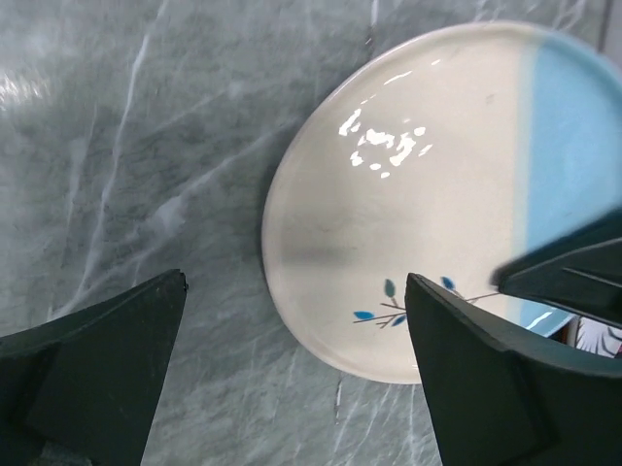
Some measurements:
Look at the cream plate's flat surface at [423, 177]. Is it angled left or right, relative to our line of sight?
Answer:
right
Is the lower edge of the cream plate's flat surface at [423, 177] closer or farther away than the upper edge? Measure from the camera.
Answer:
farther away
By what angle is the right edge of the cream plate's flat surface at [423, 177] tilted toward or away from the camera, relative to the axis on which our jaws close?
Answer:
away by 12 deg
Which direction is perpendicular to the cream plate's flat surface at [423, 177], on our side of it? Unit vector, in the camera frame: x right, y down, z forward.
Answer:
x=0.21, y=0.40, z=-0.89
